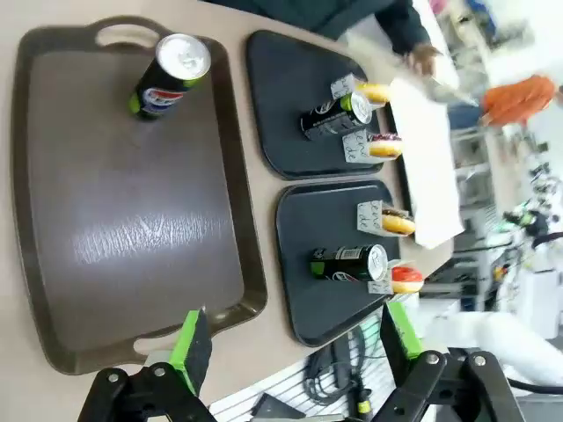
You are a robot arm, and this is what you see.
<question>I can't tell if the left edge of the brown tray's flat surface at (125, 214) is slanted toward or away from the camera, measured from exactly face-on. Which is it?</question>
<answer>toward</answer>
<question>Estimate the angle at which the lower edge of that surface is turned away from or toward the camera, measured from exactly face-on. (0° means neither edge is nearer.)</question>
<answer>toward by 6 degrees</answer>
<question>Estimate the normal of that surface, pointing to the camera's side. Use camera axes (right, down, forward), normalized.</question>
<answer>x=0.64, y=-0.11, z=-0.76</answer>
